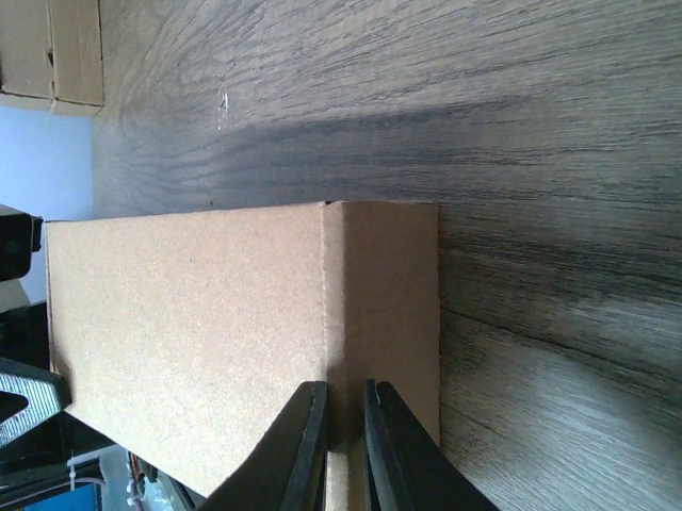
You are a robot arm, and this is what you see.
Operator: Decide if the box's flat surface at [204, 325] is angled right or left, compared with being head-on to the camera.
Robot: Left.
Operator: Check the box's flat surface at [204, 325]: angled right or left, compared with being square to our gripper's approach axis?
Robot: Left.
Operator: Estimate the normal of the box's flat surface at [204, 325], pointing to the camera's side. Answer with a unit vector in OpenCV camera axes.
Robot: (-0.63, 0.04, -0.77)
